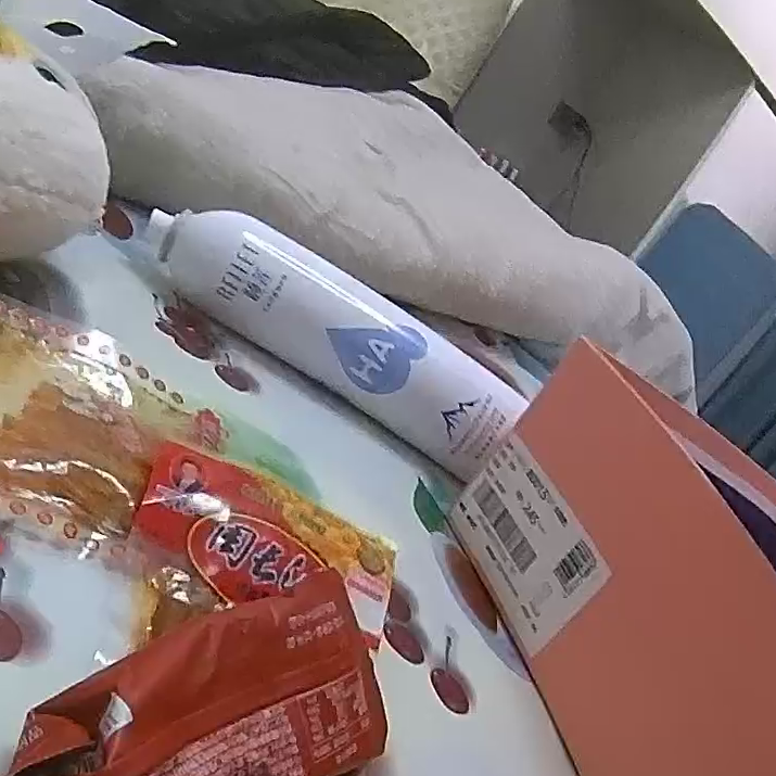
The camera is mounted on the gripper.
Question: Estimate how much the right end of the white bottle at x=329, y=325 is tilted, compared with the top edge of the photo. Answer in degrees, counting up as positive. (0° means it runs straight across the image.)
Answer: -33

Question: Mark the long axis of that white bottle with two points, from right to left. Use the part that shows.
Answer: x=500, y=446 and x=148, y=220

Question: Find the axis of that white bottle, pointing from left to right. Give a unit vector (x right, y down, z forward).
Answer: [0.82, 0.55, 0.16]

